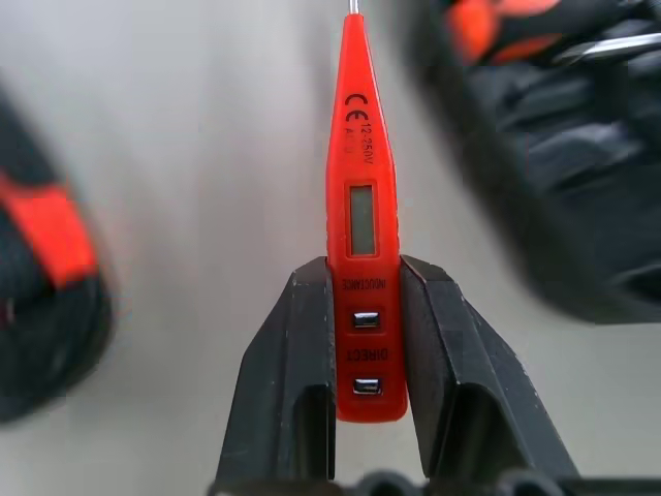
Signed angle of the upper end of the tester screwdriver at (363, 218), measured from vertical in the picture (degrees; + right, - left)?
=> -4
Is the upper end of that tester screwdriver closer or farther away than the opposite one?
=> farther away
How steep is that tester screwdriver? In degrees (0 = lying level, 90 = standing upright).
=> 7 degrees
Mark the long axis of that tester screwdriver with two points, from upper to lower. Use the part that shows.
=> (349, 0) and (376, 422)
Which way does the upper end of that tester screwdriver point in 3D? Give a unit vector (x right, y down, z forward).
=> [-0.05, -0.99, 0.16]
